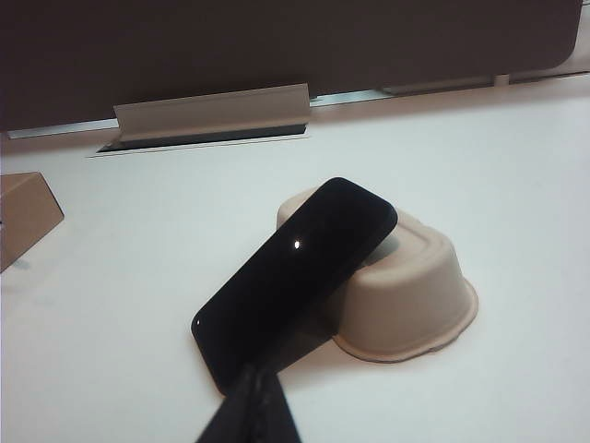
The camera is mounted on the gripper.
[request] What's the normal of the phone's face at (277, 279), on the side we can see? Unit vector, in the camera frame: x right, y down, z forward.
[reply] [-0.51, -0.59, -0.63]
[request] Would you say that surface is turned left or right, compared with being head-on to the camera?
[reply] Left.
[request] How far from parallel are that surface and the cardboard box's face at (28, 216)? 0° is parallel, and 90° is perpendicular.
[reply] 74 deg.
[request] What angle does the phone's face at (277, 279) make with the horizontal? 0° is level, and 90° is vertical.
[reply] 26 deg.
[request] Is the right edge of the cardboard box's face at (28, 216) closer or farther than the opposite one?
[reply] Farther.
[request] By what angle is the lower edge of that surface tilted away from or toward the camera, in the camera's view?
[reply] Toward the camera by 4 deg.
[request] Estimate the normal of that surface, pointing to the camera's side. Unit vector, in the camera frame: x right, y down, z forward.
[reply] [0.95, -0.05, -0.30]
